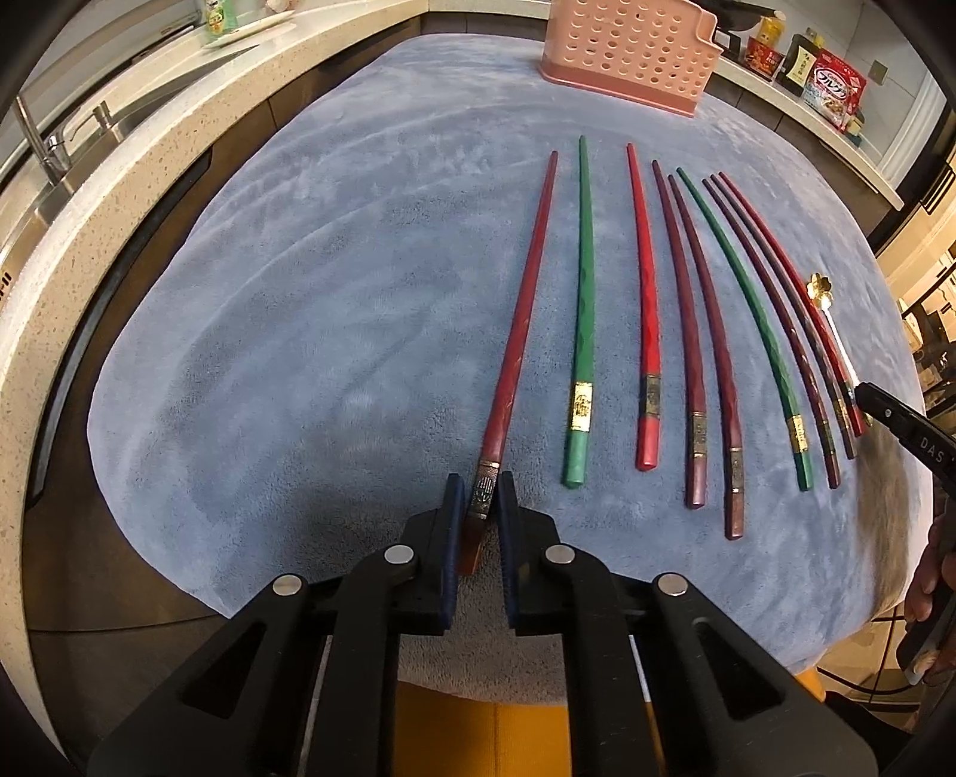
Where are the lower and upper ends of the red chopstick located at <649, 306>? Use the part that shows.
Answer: <645, 470> and <628, 143>
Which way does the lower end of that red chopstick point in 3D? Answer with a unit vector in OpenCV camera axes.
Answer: (-0.22, 0.89, -0.39)
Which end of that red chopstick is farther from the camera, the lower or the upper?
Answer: upper
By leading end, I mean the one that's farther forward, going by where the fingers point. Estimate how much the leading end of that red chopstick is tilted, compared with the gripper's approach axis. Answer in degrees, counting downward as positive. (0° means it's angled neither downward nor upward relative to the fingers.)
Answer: -51
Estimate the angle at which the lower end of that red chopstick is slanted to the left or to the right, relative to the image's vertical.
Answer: right by 3°
